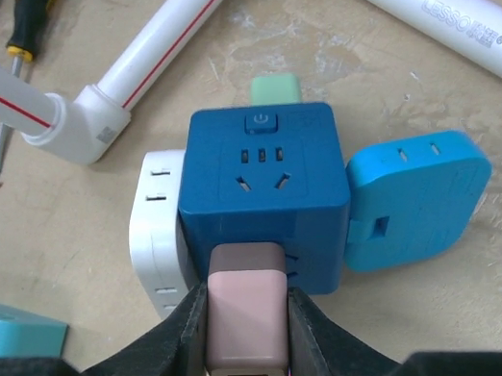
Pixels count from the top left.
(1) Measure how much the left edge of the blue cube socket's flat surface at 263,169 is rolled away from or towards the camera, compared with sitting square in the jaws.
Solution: 5 deg away
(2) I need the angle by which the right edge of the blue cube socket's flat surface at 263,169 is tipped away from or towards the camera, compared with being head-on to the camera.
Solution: 5 deg towards
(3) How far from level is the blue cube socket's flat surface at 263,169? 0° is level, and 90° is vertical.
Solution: 26 deg
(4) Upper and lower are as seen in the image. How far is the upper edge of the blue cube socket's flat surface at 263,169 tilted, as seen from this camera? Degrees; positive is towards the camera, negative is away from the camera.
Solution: -44
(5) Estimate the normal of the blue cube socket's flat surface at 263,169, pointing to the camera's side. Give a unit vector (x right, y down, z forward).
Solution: [-0.09, -0.66, -0.74]
